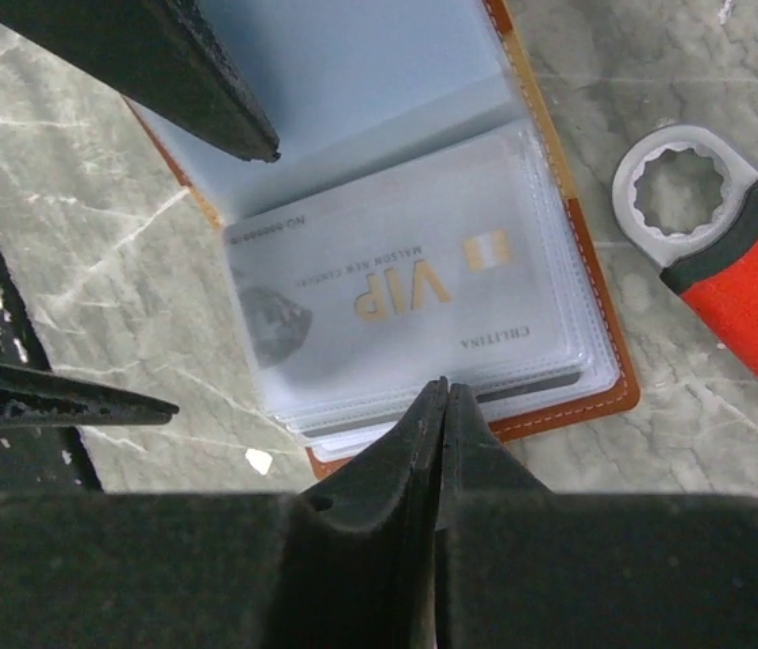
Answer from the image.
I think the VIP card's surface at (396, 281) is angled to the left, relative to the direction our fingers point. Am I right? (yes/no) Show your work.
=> Normal (right, down, forward): (-0.41, 0.17, -0.90)
Fingers: (0.10, -0.77, 0.63)
Result: yes
